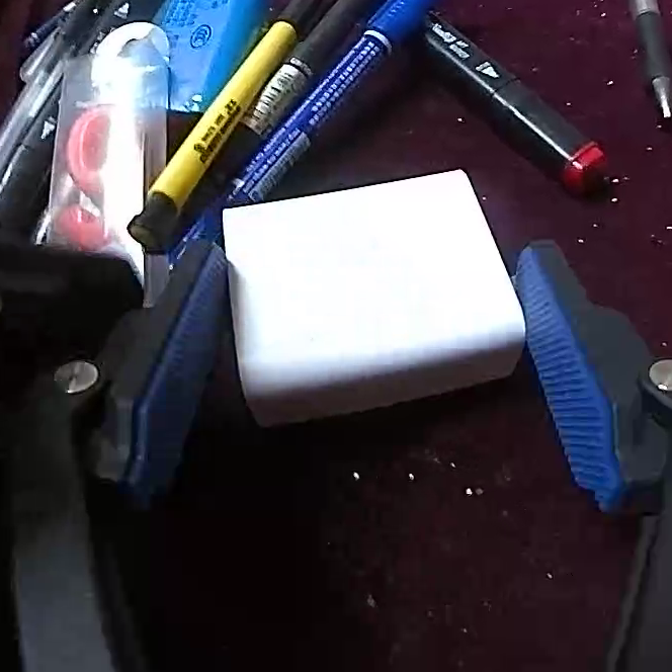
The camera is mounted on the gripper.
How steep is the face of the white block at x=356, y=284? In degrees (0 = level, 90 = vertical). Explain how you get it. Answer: Normal (right, down, forward): [-0.07, -0.43, -0.90]
Up: [-0.07, -0.44, -0.90]
Result: 1°
